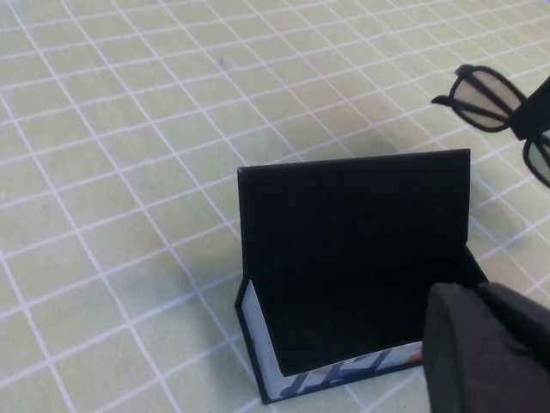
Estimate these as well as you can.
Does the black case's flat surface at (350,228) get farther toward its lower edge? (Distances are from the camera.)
Yes.
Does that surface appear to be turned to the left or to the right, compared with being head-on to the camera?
Right.
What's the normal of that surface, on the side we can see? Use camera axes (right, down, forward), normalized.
(0.33, 0.17, -0.93)
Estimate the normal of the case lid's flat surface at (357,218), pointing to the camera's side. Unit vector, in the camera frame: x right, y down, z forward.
(0.34, 0.18, -0.92)
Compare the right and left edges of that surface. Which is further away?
Right.
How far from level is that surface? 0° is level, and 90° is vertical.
51°.
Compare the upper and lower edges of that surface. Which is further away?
Lower.
